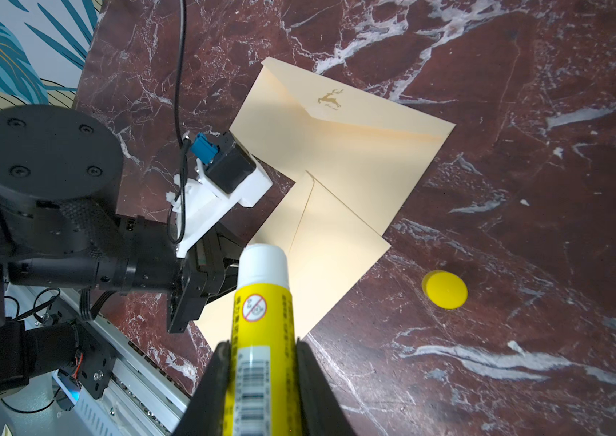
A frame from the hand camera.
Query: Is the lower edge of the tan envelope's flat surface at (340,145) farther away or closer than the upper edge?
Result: Closer.
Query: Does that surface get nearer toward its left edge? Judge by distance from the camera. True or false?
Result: False.
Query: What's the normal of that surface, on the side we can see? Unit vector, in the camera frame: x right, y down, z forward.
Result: x=-0.28, y=-0.11, z=-0.95
